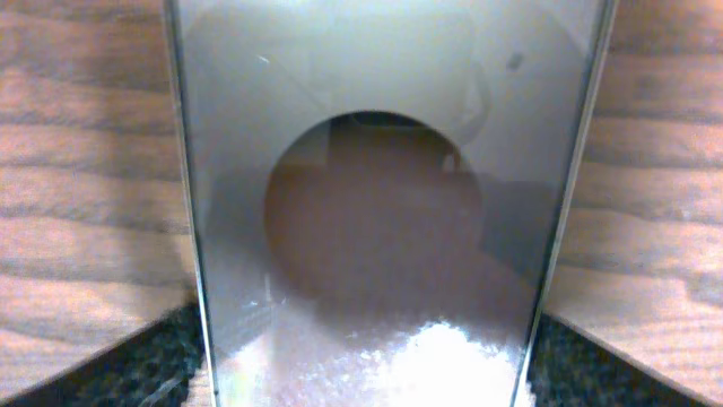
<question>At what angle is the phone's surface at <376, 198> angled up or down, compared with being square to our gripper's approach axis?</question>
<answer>6 degrees up</answer>
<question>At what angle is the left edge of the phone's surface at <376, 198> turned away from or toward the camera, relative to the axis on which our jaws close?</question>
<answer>0 degrees</answer>
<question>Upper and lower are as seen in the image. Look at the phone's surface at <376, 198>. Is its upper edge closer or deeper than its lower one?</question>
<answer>Closer</answer>
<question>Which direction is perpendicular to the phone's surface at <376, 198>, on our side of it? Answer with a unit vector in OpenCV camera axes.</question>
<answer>(-0.01, 0.34, -0.94)</answer>
